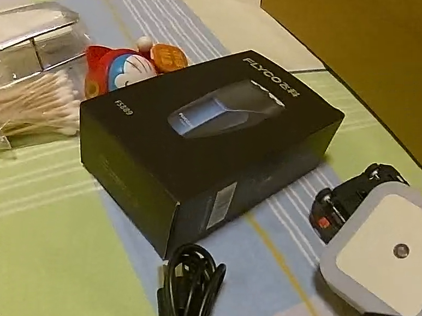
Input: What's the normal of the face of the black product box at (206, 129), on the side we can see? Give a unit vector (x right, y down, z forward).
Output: [0.20, -0.69, -0.70]
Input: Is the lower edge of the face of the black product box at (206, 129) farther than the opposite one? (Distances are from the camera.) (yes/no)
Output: No
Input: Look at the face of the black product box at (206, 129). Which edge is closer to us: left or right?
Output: The left edge
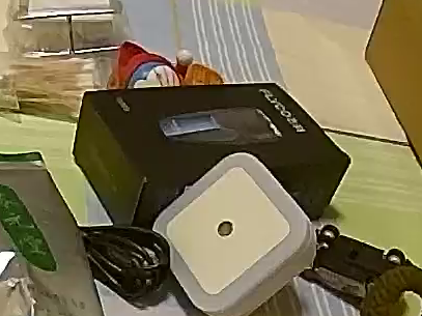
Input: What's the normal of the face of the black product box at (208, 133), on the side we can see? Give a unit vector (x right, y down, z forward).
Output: [0.25, -0.78, -0.57]
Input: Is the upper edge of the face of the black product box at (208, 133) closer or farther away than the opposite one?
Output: Farther away
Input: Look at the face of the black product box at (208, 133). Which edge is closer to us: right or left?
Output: The left edge
